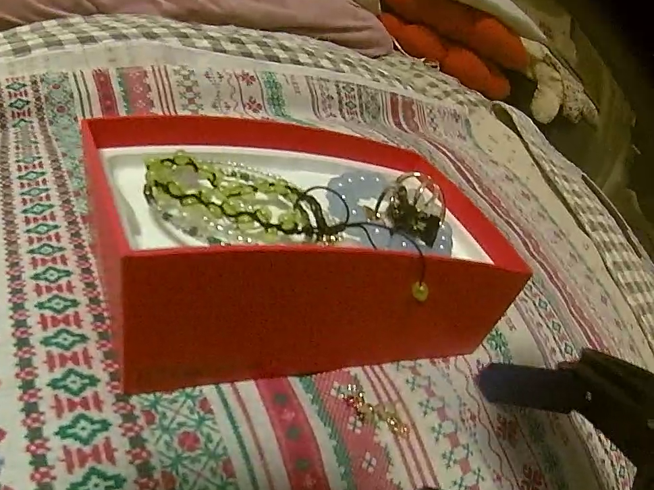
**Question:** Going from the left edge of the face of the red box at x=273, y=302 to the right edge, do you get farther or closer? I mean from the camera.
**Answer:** Farther.

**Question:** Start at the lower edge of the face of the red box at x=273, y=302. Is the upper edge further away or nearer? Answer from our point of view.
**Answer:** Nearer.

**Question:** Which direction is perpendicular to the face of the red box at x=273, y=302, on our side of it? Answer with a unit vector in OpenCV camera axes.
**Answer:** (0.46, 0.61, -0.65)

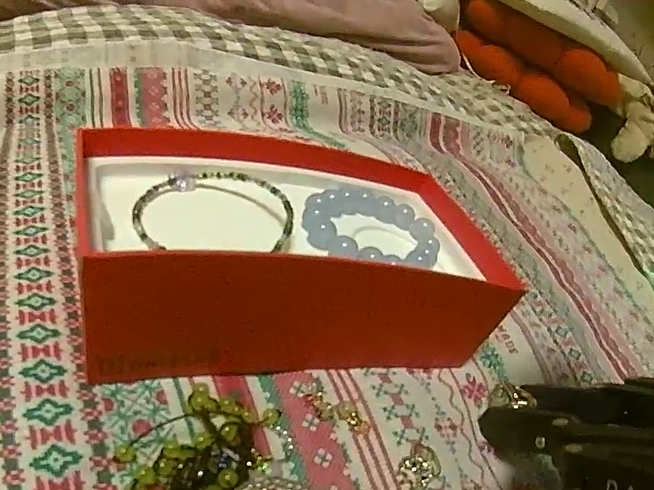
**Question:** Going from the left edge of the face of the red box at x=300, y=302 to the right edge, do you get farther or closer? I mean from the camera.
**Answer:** Farther.

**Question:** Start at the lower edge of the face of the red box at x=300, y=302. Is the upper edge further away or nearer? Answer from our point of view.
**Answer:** Nearer.

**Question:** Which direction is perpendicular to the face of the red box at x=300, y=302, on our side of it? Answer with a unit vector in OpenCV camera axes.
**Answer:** (0.36, 0.62, -0.70)

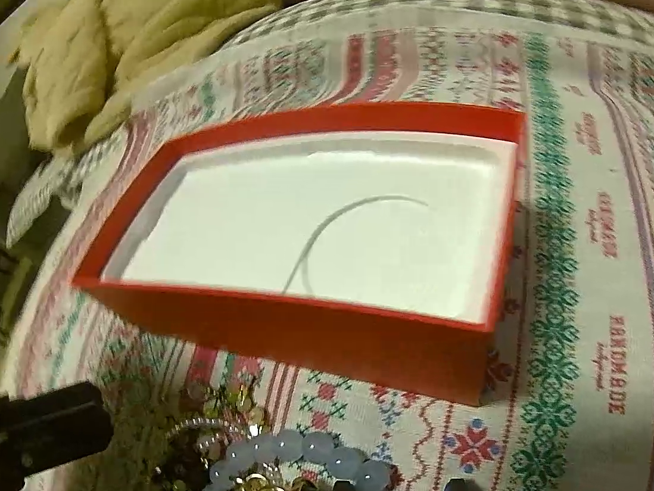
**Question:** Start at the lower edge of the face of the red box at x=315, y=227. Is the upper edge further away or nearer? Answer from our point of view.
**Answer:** Further away.

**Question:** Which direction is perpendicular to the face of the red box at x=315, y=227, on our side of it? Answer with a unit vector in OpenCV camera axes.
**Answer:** (-0.31, -0.60, -0.74)

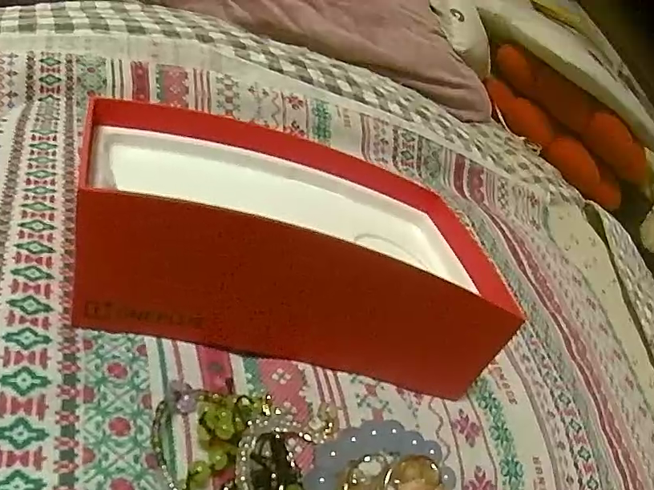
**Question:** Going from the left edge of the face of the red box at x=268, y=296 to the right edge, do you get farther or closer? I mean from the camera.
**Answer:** Farther.

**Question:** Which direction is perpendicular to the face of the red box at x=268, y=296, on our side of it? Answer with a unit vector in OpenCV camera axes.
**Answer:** (0.26, 0.57, -0.78)

